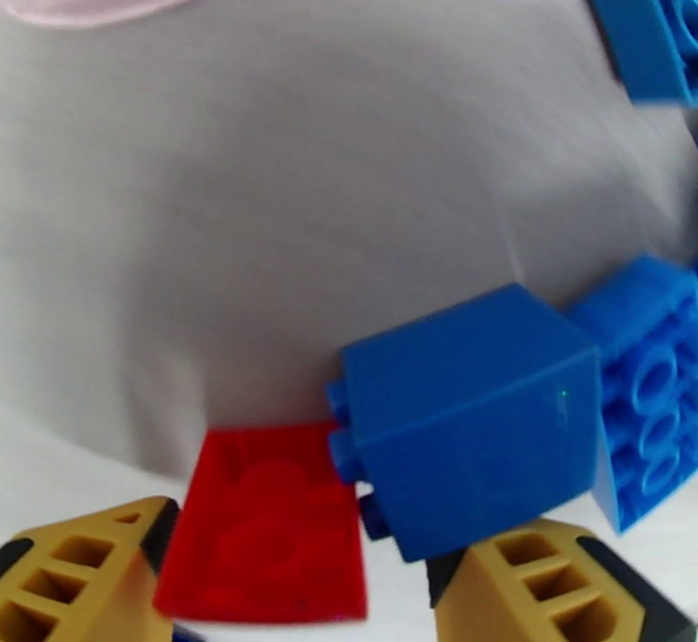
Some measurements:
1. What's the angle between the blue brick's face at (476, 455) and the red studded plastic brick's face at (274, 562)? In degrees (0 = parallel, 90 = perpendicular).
81 degrees
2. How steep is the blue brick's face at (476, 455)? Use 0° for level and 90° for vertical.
3 degrees
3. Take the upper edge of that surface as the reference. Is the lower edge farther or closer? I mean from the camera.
Farther
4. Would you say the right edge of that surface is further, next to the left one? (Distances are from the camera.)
Yes
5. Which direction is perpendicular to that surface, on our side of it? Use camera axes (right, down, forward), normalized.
(0.07, 0.31, -0.95)
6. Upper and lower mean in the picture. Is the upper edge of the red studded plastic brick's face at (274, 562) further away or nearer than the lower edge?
Further away
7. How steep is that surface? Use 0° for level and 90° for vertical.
84 degrees
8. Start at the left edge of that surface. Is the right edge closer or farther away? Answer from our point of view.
Closer
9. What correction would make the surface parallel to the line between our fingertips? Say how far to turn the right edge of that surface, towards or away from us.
Turn it 8 degrees away from us
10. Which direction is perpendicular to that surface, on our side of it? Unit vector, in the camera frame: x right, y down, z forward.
(-0.08, -0.88, -0.46)
